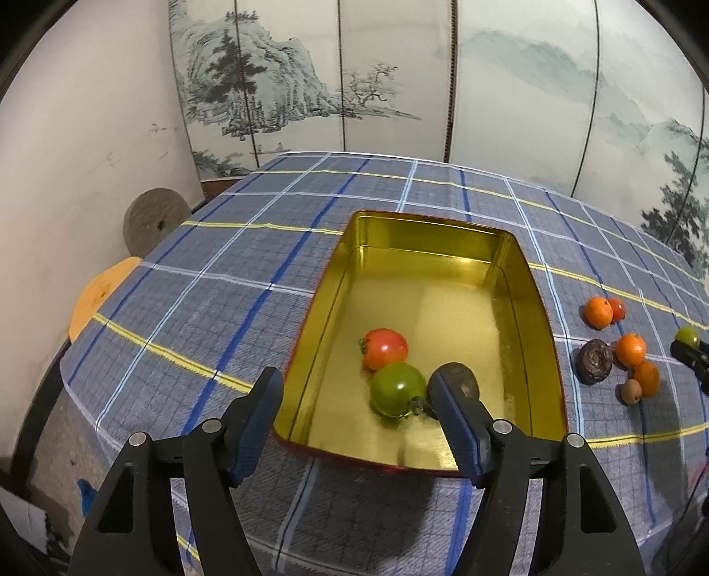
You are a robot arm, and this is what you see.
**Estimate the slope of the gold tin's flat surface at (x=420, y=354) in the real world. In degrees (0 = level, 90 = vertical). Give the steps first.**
Normal (right, down, forward): [-0.02, -0.71, -0.70]
Up: [-0.03, -0.72, -0.69]
Result: 1 deg

